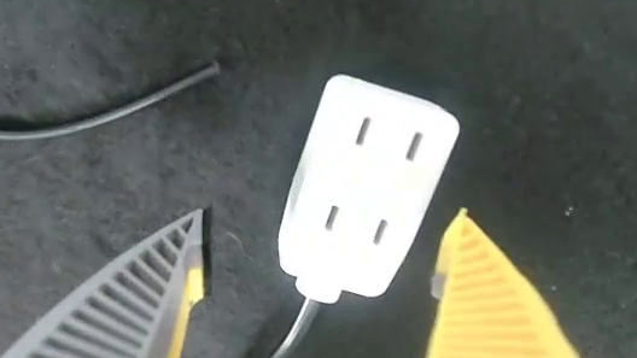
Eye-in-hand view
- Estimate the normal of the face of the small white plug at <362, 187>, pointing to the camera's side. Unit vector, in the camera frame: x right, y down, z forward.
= [0.02, 0.34, -0.94]
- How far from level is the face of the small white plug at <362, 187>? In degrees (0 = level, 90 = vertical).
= 2 degrees
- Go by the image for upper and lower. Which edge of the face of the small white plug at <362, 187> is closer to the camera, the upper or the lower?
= the upper edge
